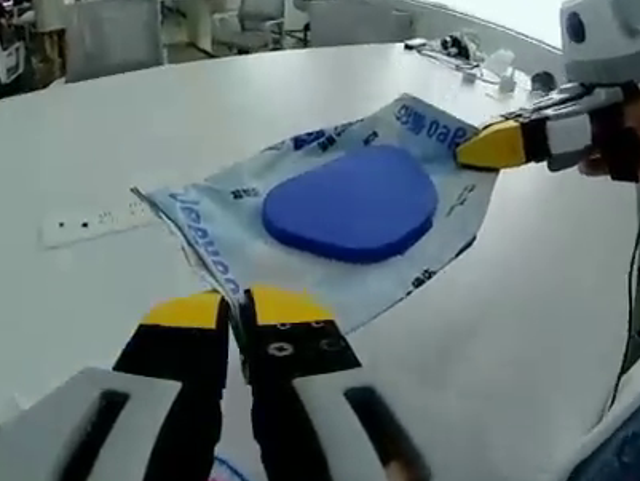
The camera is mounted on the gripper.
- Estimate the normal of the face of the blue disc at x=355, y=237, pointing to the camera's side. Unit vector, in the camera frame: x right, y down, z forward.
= x=0.27, y=-0.71, z=-0.65
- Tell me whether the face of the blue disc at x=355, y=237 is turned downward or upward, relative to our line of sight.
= Up
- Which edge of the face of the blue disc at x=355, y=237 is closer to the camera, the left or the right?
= Left
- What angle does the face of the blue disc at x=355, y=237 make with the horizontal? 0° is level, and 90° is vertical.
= 8°
